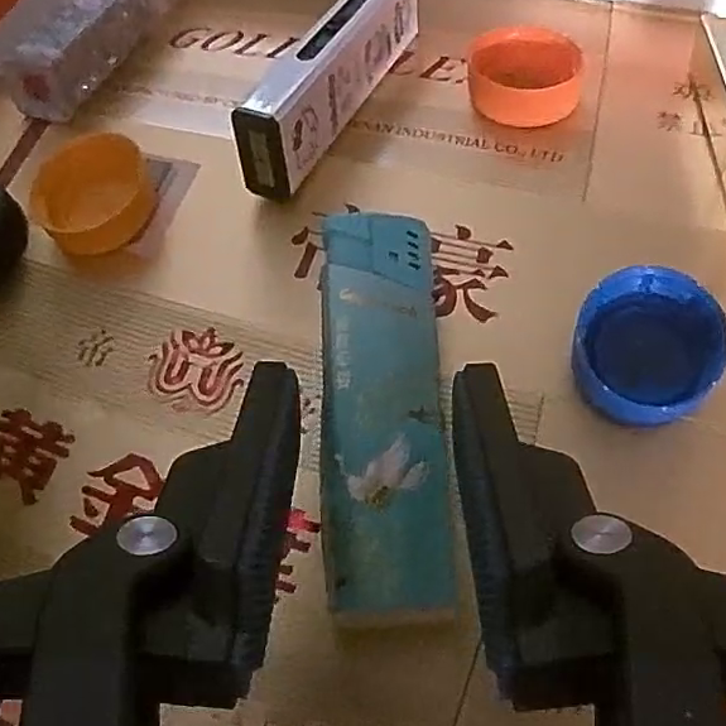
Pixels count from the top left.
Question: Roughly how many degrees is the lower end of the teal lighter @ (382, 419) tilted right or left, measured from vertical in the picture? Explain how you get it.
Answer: Ends: lower (387, 625); upper (377, 212)
Result: Right by 1°

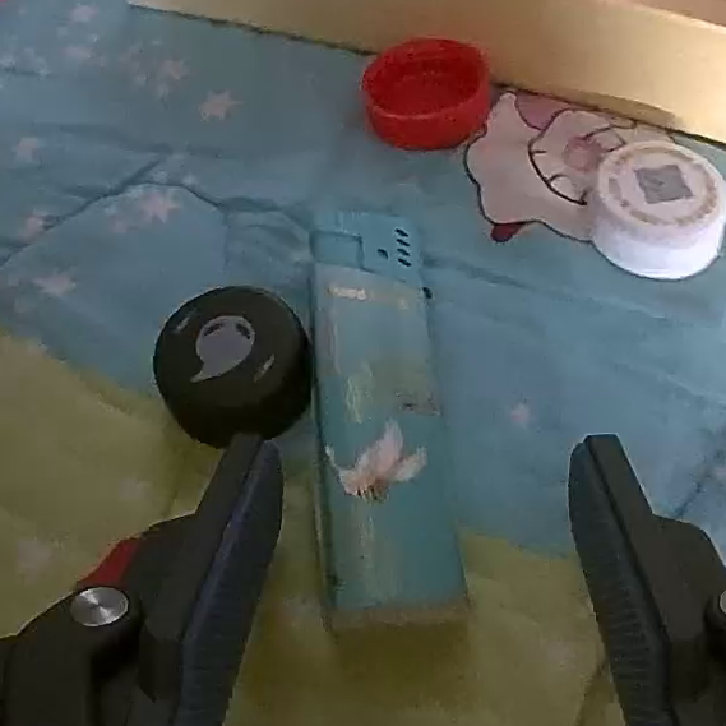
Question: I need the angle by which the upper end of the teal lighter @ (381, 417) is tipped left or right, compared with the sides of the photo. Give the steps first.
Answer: Ends: upper (367, 209); lower (397, 623)
Result: Left by 4°

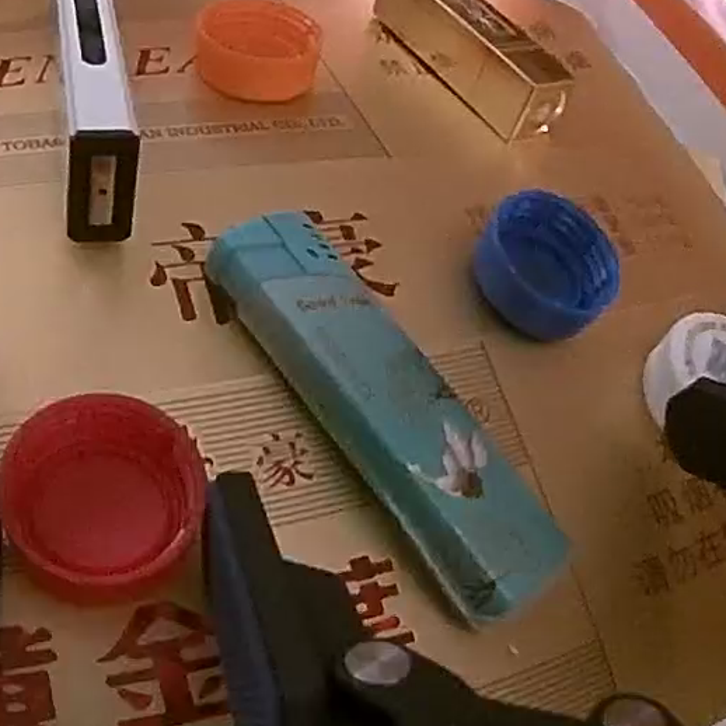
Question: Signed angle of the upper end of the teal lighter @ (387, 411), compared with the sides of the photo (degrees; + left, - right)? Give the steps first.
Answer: Ends: upper (237, 220); lower (530, 605)
Result: 37

